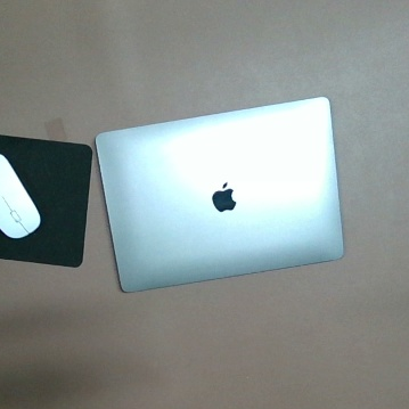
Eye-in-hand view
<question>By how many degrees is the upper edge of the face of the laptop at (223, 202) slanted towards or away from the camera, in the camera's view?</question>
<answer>away by 1°</answer>
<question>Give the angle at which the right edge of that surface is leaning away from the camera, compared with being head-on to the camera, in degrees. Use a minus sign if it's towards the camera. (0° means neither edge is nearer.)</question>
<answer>9</answer>
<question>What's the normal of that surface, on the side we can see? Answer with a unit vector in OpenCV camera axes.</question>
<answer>x=0.12, y=-0.01, z=-0.99</answer>
